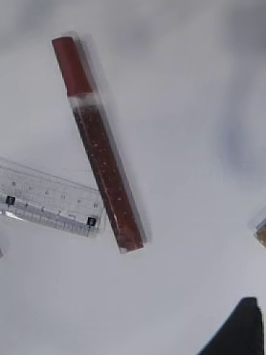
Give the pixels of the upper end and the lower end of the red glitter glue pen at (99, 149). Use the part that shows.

(62, 37) and (132, 250)

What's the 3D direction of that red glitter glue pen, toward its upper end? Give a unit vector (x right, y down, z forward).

(-0.27, -0.96, -0.01)

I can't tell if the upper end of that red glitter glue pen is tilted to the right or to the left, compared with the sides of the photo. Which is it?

To the left.

